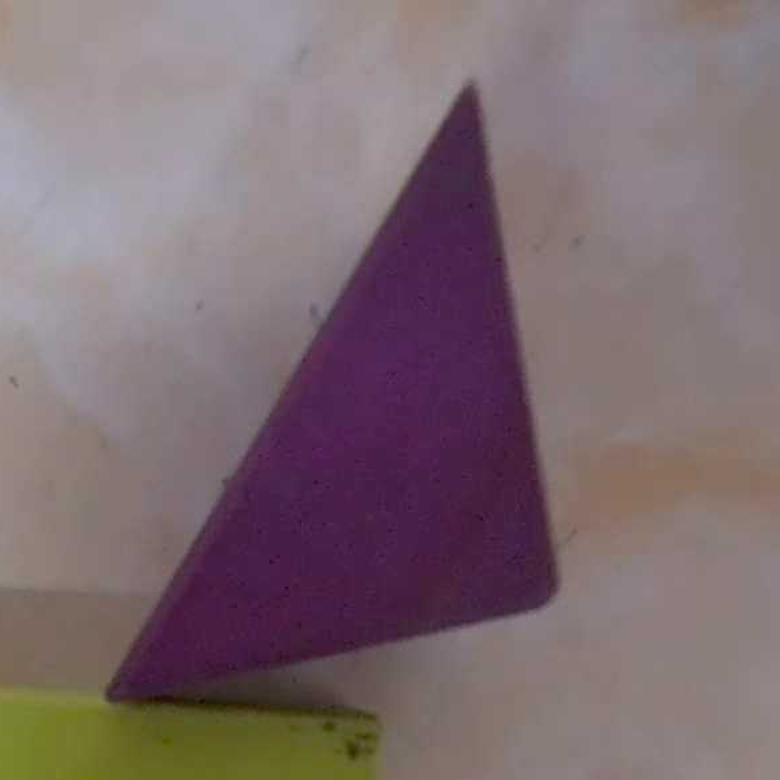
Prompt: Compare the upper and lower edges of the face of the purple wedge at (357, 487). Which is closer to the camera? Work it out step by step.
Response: Normal (right, down, forward): x=0.19, y=-0.28, z=-0.94
Result: Lower.

